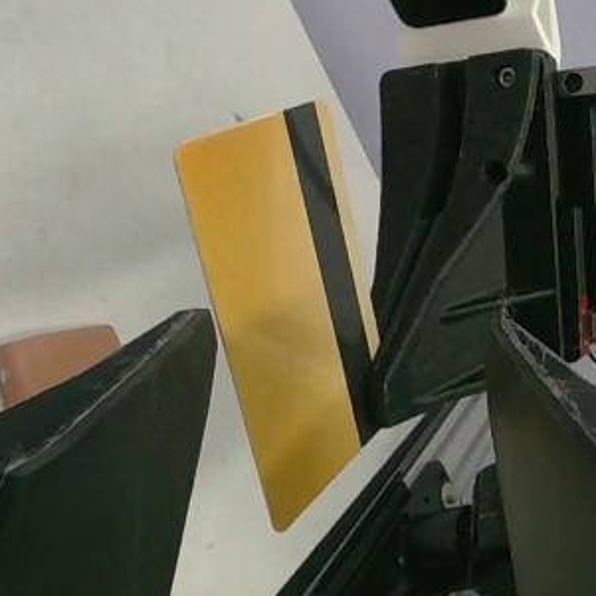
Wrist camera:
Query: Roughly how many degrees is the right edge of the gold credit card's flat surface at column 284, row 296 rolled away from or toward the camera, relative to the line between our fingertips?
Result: away by 56 deg
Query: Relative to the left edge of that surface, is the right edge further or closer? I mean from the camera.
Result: further
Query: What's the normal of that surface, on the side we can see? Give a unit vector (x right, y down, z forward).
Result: x=0.76, y=0.00, z=-0.65
